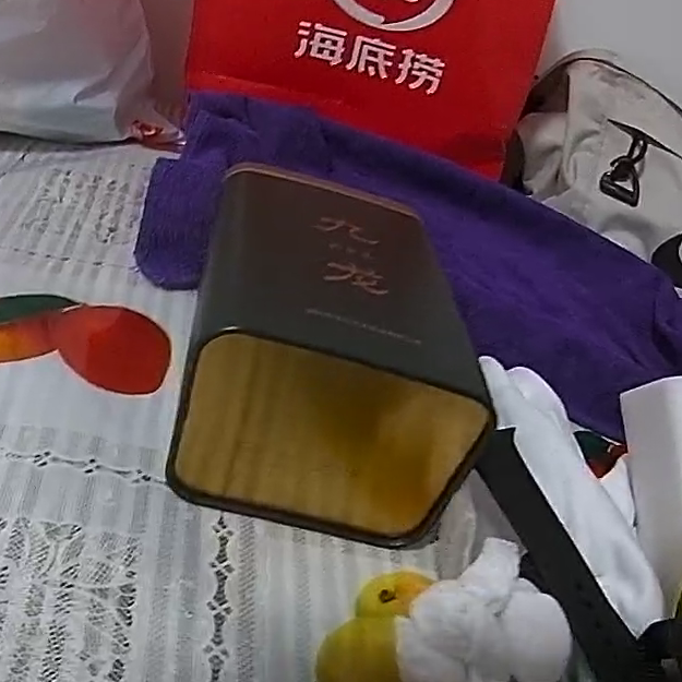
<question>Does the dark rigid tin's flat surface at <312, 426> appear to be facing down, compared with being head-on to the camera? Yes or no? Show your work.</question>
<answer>Normal (right, down, forward): (0.04, 0.57, -0.82)
Result: Yes</answer>
